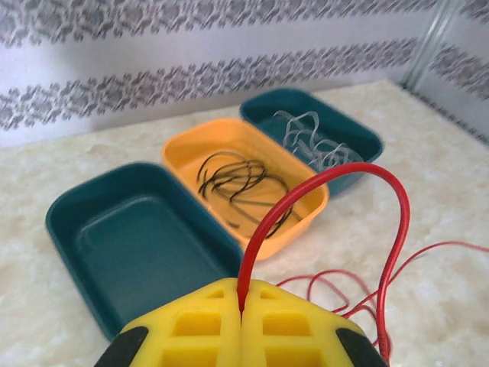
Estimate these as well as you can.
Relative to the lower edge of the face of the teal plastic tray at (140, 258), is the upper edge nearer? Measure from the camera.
no

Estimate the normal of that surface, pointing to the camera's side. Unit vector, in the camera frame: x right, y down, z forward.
(0.07, -0.68, -0.73)

